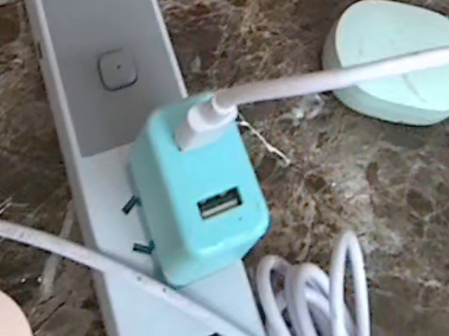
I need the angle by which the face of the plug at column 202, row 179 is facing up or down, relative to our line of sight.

13° up

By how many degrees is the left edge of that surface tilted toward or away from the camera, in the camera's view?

13° toward the camera

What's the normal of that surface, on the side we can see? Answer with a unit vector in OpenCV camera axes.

x=0.24, y=-0.24, z=-0.94

